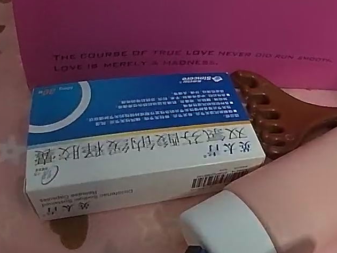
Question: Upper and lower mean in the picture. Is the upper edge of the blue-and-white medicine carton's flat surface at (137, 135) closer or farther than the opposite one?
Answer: farther

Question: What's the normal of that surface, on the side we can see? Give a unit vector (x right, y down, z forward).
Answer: x=0.09, y=-0.65, z=-0.75

